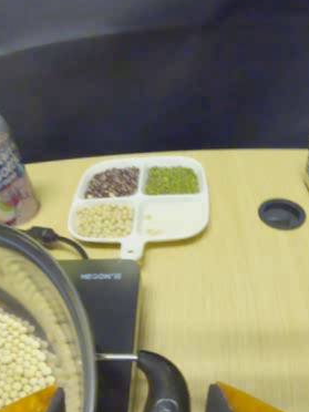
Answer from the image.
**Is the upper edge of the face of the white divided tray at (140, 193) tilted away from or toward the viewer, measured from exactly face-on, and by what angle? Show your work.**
Normal (right, down, forward): (-0.12, -0.75, -0.65)
Result: 52° away from the viewer.

